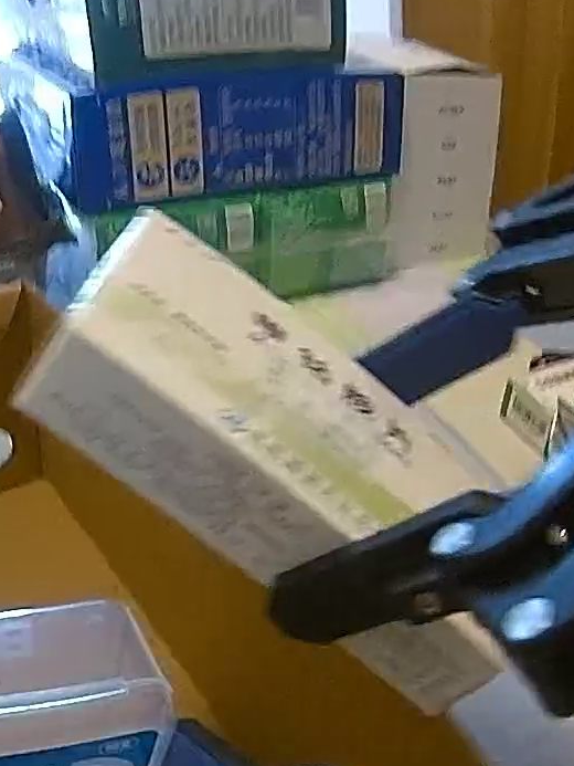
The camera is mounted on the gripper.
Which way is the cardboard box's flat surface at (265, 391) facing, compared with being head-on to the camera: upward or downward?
Up
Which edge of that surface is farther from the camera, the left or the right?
Right
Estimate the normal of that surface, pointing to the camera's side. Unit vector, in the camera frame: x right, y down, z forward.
[0.63, -0.63, -0.46]
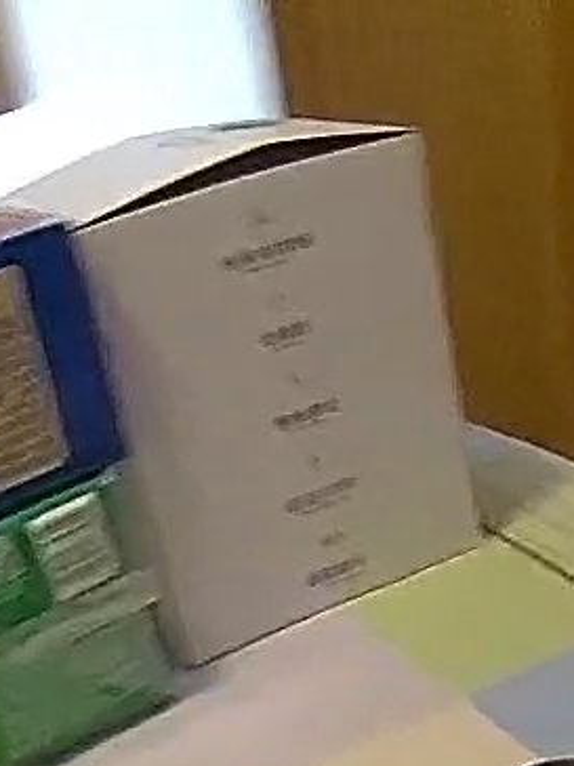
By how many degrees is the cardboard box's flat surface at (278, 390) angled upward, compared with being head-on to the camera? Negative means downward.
-11
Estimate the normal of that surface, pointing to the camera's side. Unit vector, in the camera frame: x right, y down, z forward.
[0.46, 0.17, -0.87]
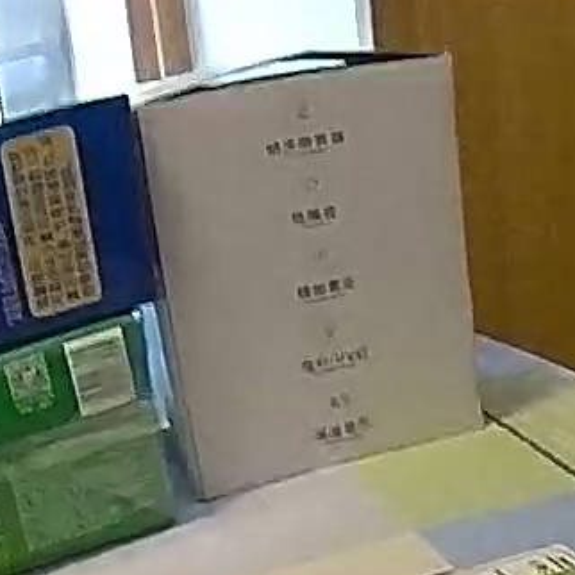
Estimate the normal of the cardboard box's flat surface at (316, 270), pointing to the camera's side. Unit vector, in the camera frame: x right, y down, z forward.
[0.31, 0.12, -0.94]
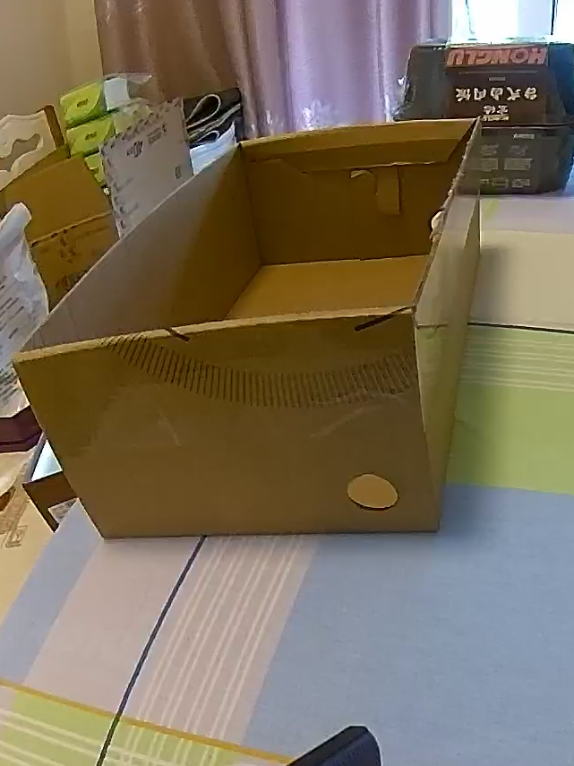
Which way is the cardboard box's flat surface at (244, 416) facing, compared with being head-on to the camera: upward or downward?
Down
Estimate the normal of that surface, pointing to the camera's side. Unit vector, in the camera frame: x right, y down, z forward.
[-0.27, 0.57, -0.78]
